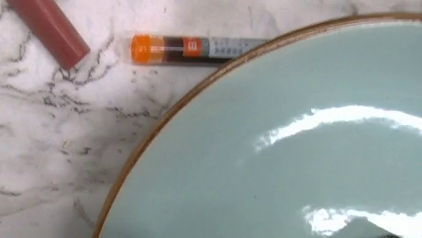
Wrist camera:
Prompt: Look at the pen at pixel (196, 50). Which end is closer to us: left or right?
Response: Left.

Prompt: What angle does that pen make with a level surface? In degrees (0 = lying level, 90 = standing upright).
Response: 2°.

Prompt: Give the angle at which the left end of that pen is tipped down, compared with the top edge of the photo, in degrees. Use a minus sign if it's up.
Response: 2

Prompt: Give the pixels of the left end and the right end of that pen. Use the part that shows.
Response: (130, 52) and (265, 48)

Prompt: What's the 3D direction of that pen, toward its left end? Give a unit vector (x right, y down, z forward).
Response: (-0.91, 0.04, -0.41)

